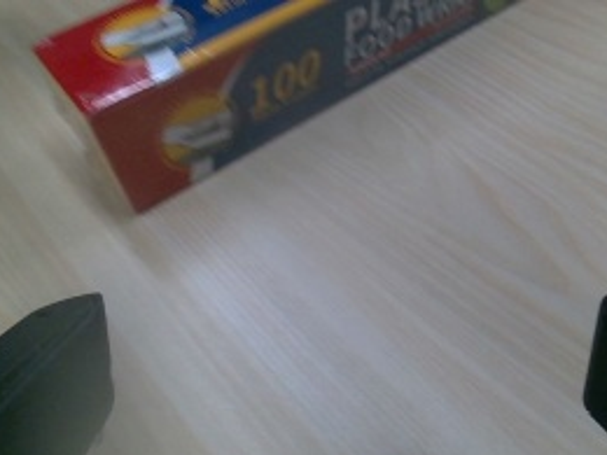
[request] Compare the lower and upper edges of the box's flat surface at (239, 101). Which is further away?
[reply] the lower edge
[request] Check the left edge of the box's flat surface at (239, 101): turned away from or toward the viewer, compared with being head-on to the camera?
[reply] toward the viewer
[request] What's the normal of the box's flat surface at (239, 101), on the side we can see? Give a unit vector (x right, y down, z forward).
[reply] x=0.62, y=0.59, z=-0.52
